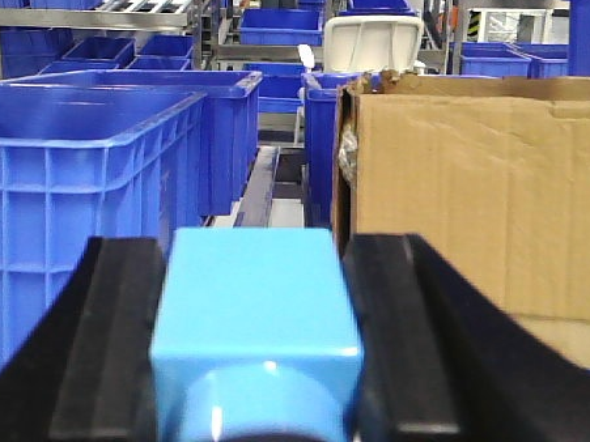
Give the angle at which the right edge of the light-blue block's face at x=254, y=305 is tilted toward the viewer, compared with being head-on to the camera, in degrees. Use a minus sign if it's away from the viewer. -2
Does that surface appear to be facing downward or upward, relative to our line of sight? up
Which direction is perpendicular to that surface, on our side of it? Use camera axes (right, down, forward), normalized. (0.05, -0.87, -0.49)
